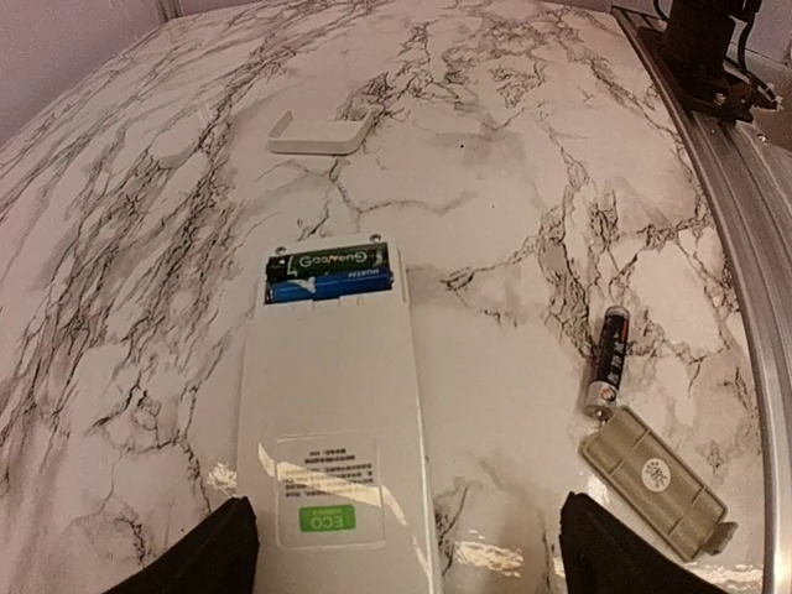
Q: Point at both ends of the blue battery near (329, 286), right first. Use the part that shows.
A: (391, 277) and (267, 295)
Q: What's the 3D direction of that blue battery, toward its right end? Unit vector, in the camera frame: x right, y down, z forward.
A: (0.99, -0.14, -0.03)
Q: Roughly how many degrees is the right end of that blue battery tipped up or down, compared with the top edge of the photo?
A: up by 8°
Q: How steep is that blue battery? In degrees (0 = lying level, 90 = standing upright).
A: 2°
